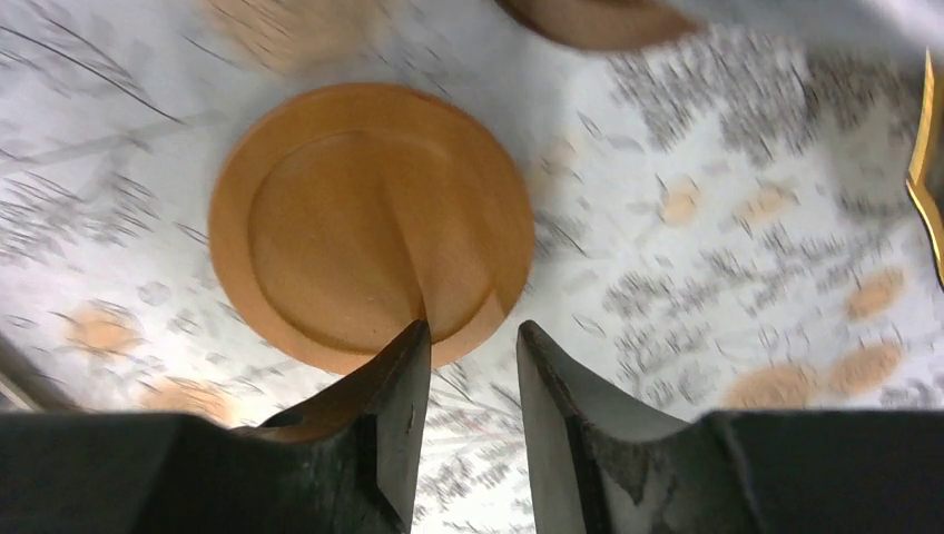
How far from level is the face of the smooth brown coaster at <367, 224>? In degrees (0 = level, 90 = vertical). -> 3°
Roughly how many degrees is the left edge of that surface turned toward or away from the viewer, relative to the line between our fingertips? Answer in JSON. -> {"direction": "toward", "degrees": 6}
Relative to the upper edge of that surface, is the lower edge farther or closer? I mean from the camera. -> farther
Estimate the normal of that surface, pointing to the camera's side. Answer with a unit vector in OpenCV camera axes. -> (0.09, 0.44, -0.90)
